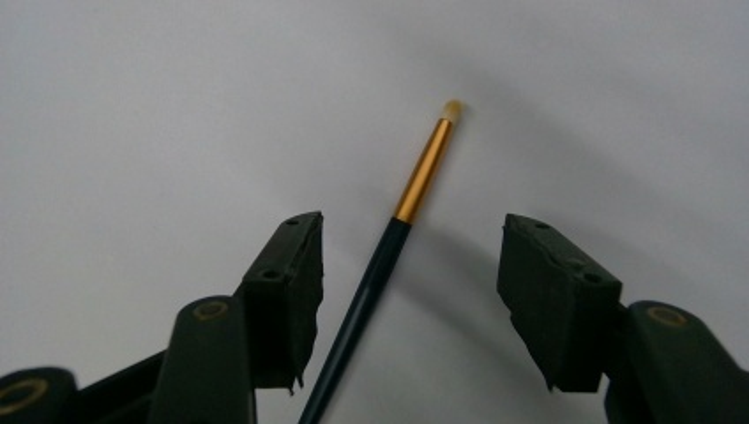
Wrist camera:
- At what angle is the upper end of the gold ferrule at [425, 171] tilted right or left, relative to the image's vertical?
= right by 25 degrees
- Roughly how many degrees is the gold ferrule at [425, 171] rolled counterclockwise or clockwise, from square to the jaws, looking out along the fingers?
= clockwise by 25 degrees
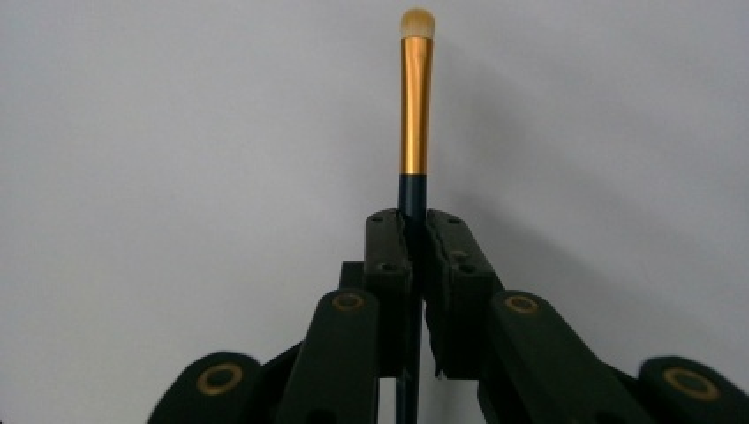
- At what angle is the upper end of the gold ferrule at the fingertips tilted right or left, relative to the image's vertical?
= right by 1 degree
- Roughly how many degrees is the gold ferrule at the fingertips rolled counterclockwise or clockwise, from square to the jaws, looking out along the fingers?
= 0 degrees
